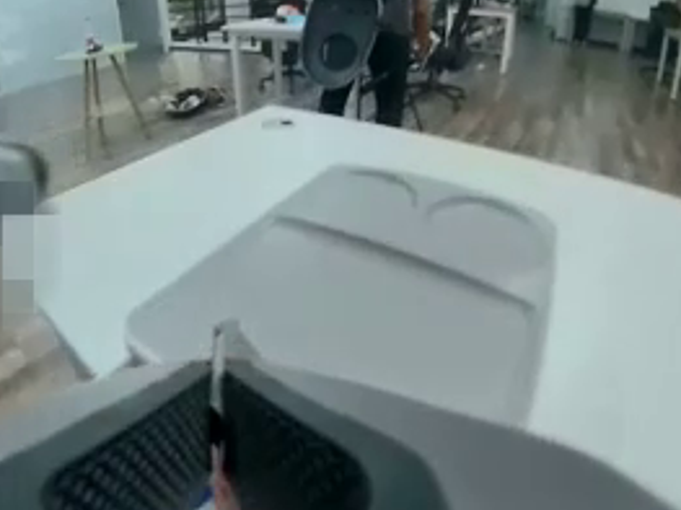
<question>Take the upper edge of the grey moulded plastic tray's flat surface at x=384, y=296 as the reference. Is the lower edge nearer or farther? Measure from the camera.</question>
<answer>nearer</answer>
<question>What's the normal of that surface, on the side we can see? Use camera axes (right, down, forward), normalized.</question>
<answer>x=0.05, y=-0.76, z=-0.64</answer>
